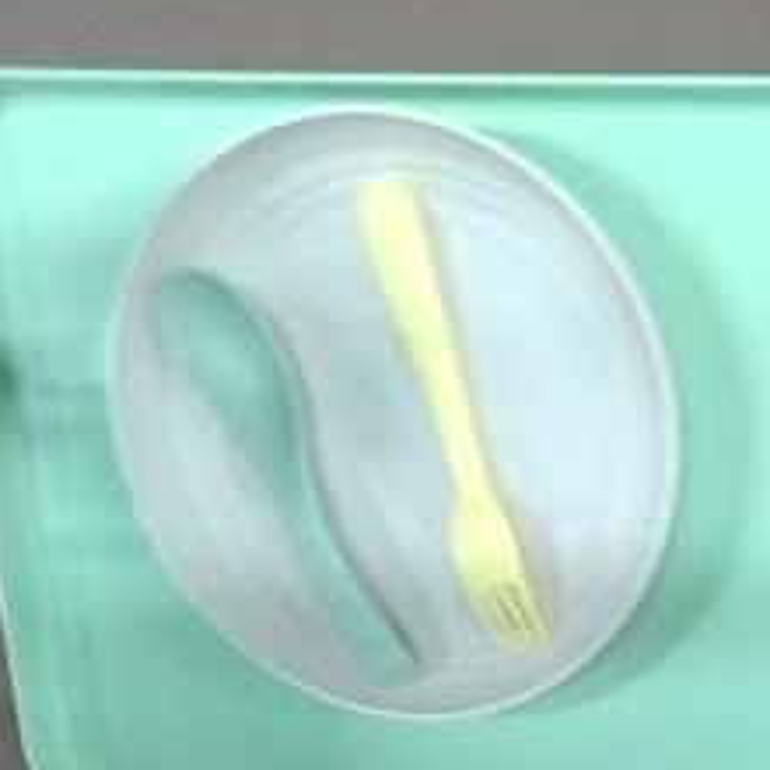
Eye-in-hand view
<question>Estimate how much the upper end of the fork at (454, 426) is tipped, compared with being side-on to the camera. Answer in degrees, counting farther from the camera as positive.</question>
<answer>8</answer>
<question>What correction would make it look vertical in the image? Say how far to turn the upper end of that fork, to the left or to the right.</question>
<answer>turn it 16° right</answer>
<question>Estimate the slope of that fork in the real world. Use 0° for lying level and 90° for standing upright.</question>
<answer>1°</answer>
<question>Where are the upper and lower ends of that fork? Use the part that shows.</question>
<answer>(381, 176) and (519, 651)</answer>
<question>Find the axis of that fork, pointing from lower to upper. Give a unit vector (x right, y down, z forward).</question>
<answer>[-0.22, -0.96, 0.16]</answer>
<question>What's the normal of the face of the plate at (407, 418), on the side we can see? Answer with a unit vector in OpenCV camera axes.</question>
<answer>[-0.48, -0.01, -0.88]</answer>
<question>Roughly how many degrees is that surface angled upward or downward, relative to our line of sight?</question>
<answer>0°</answer>
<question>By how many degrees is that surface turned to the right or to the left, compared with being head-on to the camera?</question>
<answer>28° left</answer>
